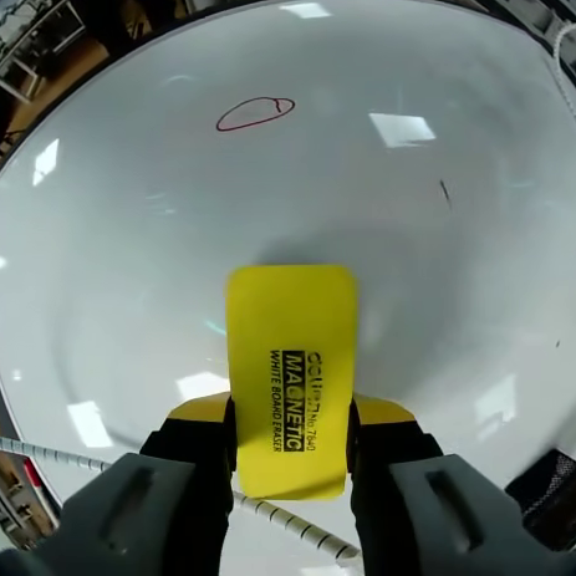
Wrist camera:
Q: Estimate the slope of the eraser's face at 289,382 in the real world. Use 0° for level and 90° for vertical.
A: 3 degrees
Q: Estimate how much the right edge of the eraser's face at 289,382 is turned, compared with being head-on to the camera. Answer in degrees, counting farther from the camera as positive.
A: 0
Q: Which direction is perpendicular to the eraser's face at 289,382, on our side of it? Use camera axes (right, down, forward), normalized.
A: [-0.01, -0.01, -1.00]
